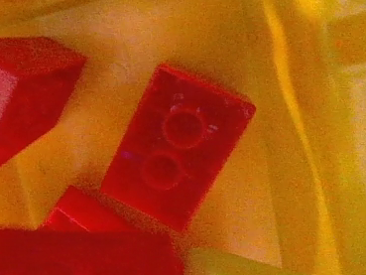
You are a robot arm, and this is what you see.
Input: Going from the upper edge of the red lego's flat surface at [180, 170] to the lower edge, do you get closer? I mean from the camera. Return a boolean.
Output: False
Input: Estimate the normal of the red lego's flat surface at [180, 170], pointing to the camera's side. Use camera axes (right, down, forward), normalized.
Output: (-0.06, 0.24, -0.97)
